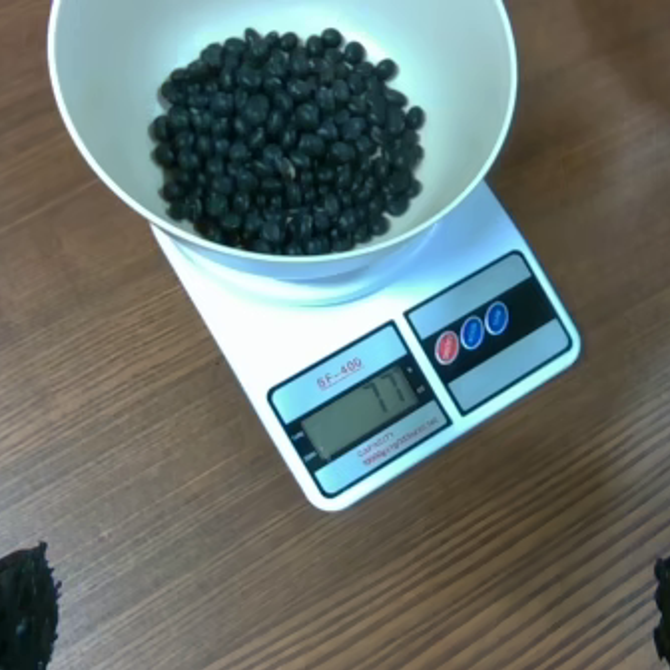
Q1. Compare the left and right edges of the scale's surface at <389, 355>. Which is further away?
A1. Right

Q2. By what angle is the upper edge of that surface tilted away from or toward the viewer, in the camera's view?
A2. 7° away

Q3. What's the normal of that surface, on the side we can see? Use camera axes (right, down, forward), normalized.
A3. [0.12, -0.16, -0.98]

